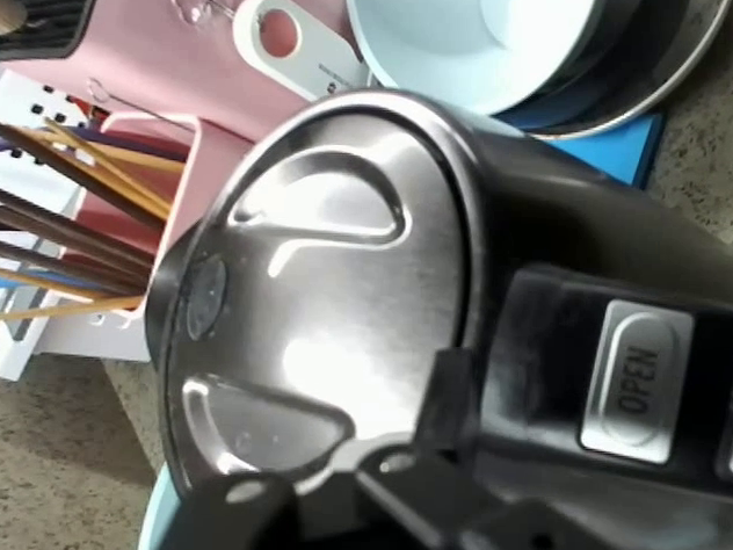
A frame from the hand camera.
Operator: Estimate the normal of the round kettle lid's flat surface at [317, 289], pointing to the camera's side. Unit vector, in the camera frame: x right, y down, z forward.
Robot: [-0.69, -0.23, -0.68]
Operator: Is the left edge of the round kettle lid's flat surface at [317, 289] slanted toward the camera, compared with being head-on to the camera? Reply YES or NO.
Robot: NO
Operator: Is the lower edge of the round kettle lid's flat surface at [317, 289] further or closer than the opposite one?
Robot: closer
